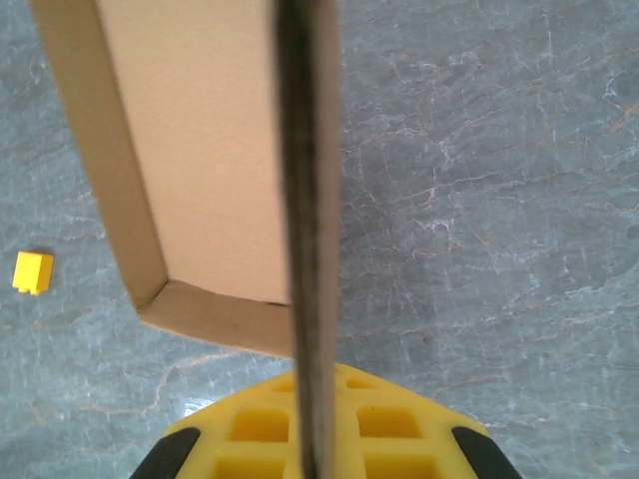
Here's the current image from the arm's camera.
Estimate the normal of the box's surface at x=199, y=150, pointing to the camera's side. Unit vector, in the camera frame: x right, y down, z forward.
[-0.24, 0.55, -0.80]
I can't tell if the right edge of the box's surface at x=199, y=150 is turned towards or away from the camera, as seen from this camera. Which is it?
Towards the camera.
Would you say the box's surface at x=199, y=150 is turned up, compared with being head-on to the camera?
No.
